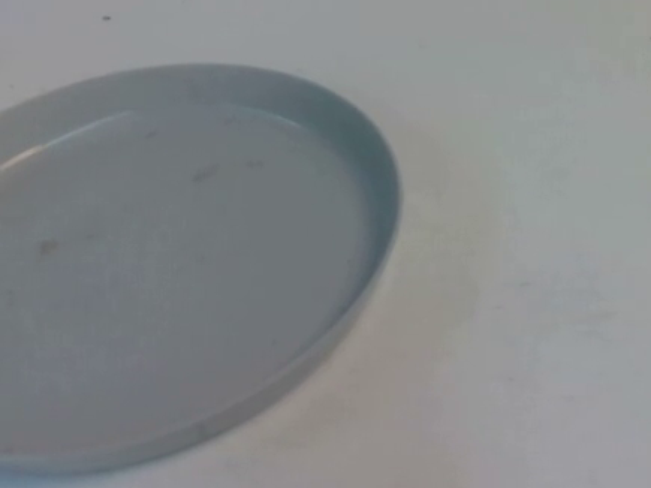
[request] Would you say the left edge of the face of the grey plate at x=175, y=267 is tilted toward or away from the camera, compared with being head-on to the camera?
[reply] away from the camera
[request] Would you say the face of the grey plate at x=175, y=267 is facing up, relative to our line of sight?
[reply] yes
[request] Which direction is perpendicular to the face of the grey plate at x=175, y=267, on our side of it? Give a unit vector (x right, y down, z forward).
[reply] [-0.16, -0.70, -0.70]
